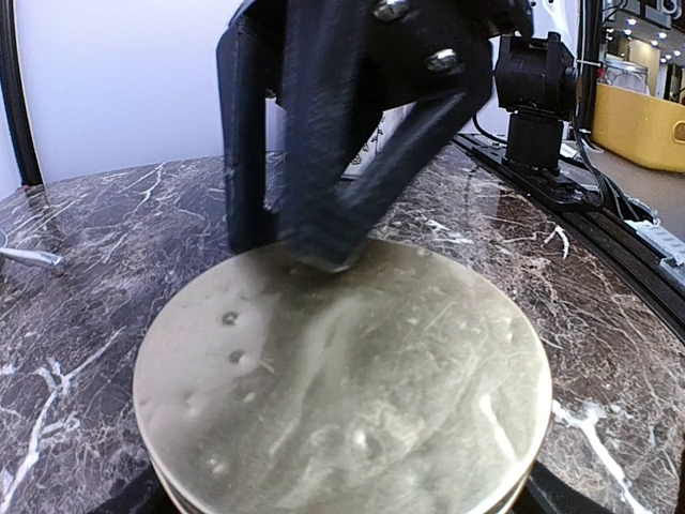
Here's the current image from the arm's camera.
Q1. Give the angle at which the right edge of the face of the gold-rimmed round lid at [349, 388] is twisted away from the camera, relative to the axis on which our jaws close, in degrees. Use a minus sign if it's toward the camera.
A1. 1

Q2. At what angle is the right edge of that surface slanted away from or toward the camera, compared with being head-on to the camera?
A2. 1° away from the camera

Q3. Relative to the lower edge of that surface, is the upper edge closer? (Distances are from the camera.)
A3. no

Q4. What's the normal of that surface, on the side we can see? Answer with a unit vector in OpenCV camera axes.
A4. [0.00, -0.85, -0.52]

